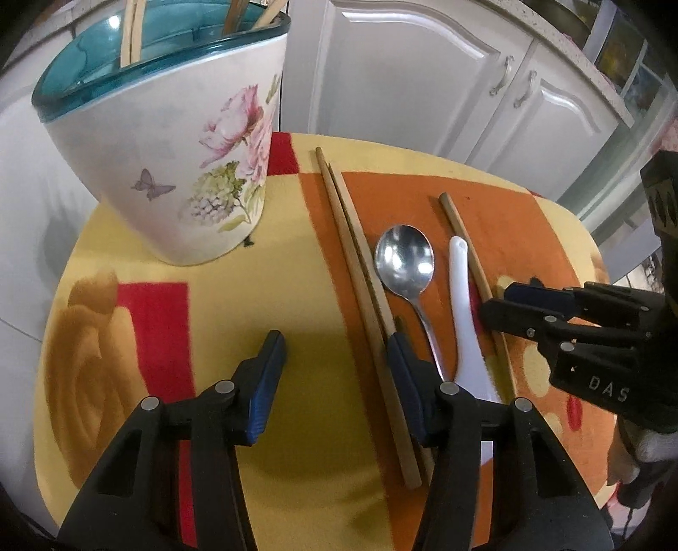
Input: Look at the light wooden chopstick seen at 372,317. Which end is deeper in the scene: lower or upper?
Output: The upper end.
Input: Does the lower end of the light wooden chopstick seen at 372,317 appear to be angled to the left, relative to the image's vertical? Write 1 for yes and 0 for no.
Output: 0
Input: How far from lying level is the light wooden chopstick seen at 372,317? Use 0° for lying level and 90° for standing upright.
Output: 0 deg.
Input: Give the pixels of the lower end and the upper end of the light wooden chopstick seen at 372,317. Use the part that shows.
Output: 412,488 and 323,145
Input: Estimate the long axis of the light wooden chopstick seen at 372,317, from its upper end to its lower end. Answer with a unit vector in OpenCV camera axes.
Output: x=0.20, y=0.88, z=-0.43
